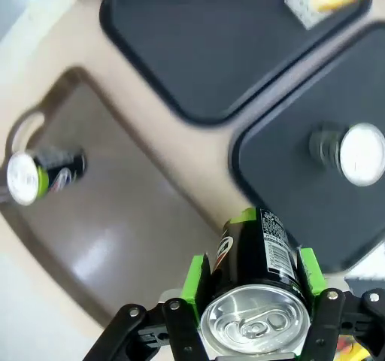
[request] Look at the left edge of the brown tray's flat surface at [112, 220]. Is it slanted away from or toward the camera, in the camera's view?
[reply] Away
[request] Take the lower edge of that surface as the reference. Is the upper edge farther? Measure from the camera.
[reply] No
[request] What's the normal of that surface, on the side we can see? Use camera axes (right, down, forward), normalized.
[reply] (-0.13, 0.21, -0.97)
